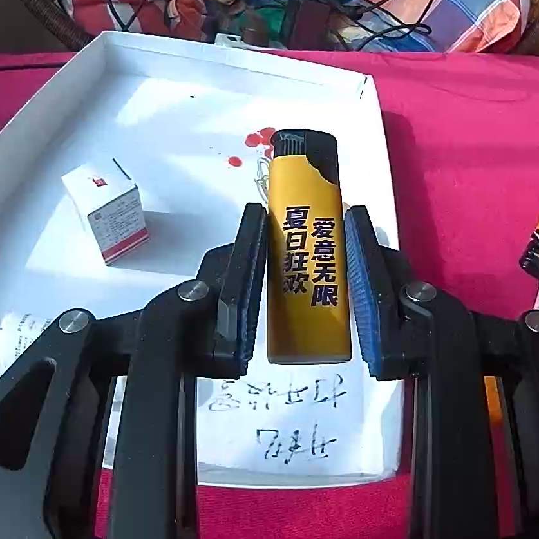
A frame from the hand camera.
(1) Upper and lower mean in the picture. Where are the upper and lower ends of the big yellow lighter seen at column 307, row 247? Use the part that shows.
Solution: column 300, row 129 and column 313, row 364
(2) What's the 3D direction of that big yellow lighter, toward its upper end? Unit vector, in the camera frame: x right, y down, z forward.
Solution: x=0.00, y=-0.95, z=0.32
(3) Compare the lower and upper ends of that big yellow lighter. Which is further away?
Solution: Upper.
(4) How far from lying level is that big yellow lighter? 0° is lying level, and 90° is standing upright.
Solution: 12°.
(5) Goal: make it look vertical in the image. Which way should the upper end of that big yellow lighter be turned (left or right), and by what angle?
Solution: Turn it 3° right.
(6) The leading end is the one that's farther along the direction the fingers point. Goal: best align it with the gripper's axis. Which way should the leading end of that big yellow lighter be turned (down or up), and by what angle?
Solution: Turn it 35° down.
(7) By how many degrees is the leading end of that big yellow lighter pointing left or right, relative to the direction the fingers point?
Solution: 3° left.
